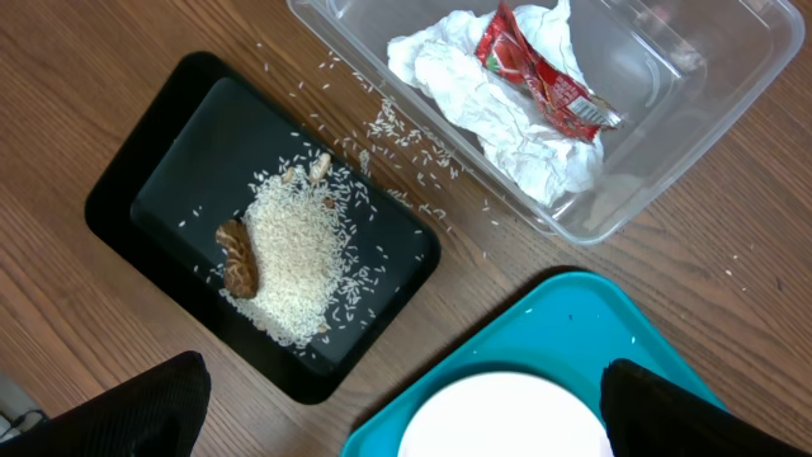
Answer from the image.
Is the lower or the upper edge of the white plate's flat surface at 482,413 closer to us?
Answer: Upper
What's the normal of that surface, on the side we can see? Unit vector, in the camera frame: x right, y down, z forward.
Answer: (-0.09, 0.09, -0.99)
